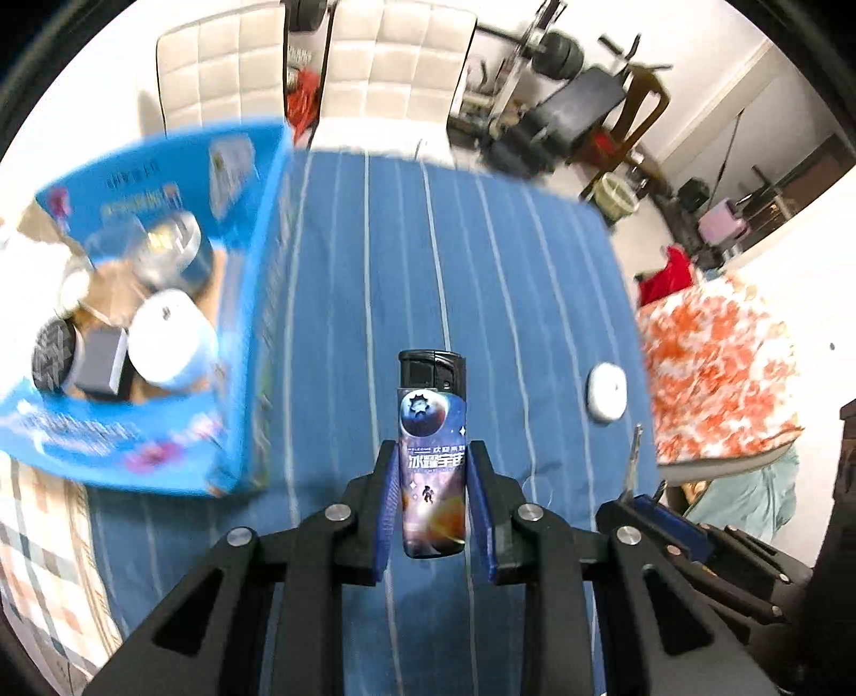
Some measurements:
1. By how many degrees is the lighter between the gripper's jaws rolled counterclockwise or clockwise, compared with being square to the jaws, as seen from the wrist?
Clockwise by 2 degrees.
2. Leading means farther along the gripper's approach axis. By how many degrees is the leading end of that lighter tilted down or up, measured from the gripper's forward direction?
Up by 70 degrees.
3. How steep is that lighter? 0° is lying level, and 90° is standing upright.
13 degrees.
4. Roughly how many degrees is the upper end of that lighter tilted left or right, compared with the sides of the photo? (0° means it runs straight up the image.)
Right by 2 degrees.
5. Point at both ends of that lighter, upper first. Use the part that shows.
<437, 350> and <428, 558>
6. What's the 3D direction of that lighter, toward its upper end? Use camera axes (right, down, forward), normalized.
[0.04, -0.99, 0.13]
